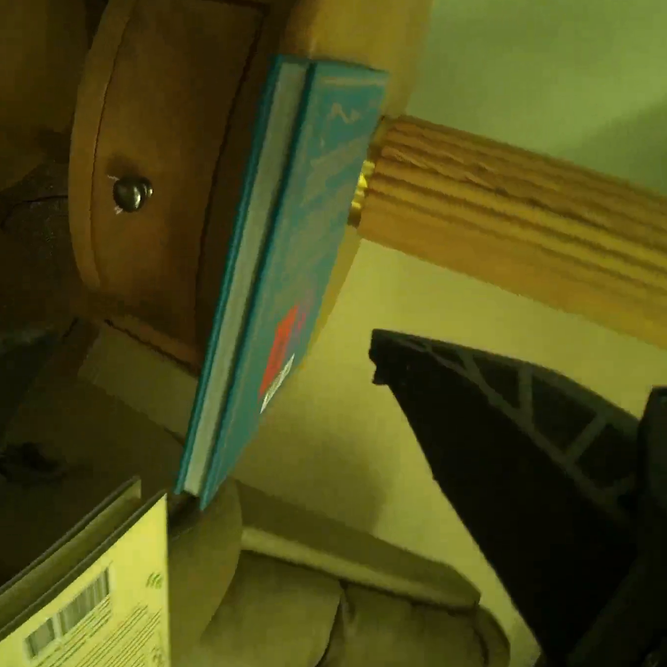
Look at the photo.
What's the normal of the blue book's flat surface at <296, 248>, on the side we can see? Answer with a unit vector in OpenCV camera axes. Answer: (0.92, 0.38, -0.09)
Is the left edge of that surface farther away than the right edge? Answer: No
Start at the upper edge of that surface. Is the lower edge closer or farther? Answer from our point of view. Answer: Farther
